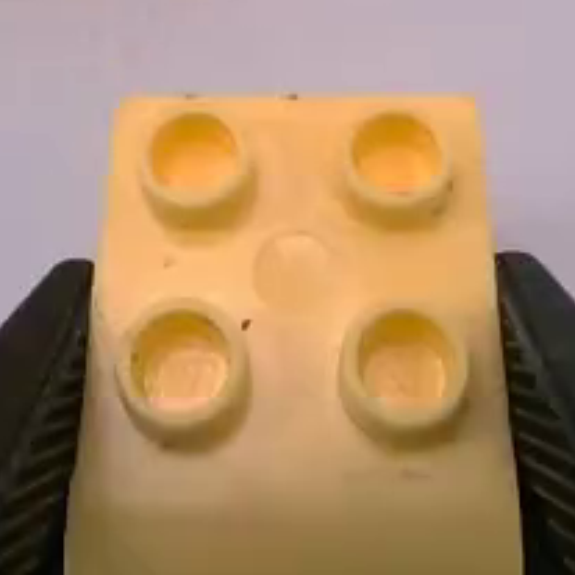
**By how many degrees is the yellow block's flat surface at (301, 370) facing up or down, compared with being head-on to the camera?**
13° up

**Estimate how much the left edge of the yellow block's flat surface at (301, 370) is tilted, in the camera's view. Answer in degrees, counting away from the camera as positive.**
0

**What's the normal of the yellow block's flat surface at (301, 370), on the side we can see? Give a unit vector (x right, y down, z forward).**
(-0.02, -0.29, -0.96)

